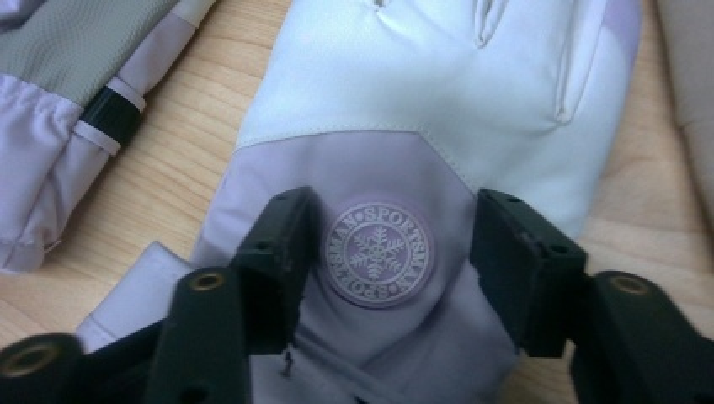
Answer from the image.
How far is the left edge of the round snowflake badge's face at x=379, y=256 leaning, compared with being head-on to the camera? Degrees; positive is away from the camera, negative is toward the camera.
1

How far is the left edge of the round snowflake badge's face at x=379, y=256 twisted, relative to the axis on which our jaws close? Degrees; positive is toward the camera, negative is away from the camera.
-5

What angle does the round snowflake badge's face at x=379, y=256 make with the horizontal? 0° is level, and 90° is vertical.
19 degrees.

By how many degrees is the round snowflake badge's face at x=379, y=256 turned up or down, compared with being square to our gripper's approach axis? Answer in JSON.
{"direction": "up", "degrees": 19}

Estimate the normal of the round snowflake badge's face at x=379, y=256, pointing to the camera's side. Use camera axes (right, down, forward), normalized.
[-0.08, -0.02, -1.00]

